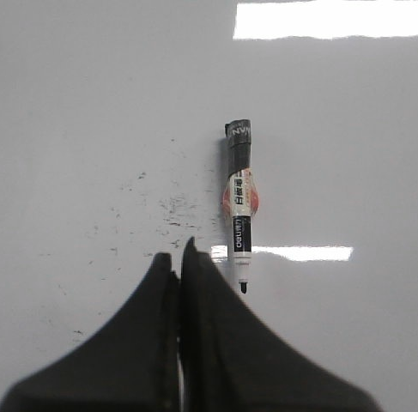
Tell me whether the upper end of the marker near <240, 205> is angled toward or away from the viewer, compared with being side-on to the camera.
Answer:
Away from the viewer
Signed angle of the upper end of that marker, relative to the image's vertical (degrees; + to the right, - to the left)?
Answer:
-1
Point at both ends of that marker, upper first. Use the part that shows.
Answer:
<238, 120> and <242, 293>
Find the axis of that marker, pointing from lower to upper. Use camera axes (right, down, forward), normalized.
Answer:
x=0.00, y=-0.98, z=0.18
